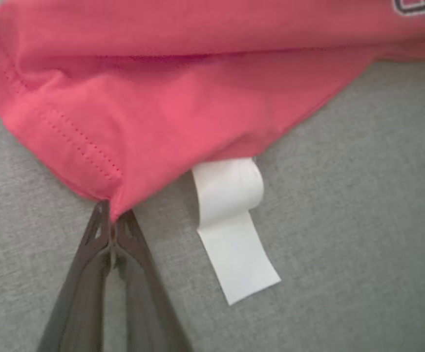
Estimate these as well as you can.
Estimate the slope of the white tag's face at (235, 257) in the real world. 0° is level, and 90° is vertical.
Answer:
4 degrees
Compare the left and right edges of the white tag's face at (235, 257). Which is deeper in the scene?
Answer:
right
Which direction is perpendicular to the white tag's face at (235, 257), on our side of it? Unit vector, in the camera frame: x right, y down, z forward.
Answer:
x=0.45, y=-0.20, z=-0.87
